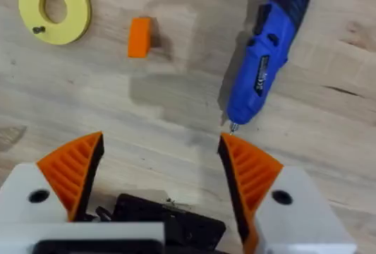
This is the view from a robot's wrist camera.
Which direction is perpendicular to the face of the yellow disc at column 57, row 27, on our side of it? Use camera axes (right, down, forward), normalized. [0.07, 0.41, -0.91]
